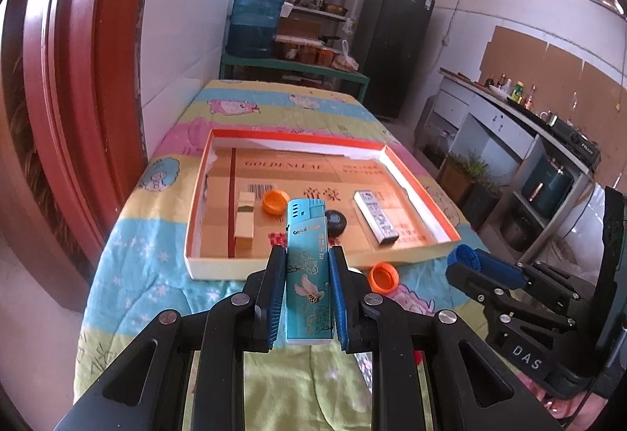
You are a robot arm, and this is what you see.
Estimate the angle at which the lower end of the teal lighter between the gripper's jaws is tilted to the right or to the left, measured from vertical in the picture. 2° to the right
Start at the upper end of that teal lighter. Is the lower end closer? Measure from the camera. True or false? true
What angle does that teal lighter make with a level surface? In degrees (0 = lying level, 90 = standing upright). 13°
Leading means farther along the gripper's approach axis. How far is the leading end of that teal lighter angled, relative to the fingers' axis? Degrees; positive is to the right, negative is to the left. -2
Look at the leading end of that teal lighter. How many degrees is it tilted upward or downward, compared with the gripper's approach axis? 36° upward
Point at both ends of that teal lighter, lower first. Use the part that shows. (310, 344) and (305, 198)
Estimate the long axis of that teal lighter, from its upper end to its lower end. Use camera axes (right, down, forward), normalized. x=0.04, y=0.84, z=-0.54
